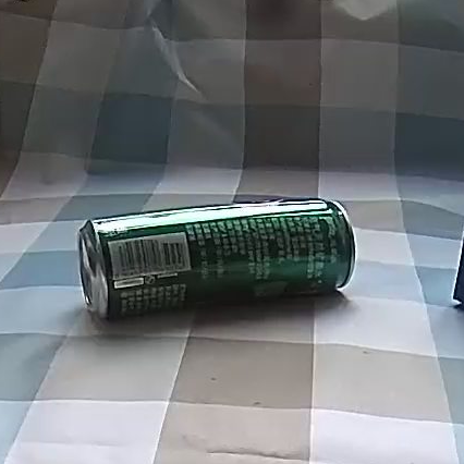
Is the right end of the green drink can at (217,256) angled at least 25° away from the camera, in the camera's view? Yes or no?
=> no
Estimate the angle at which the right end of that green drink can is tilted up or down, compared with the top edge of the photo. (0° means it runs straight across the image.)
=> 8° up
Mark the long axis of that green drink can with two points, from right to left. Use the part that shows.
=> (354,241) and (81,280)
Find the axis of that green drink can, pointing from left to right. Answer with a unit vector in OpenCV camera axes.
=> [0.95, -0.13, 0.29]
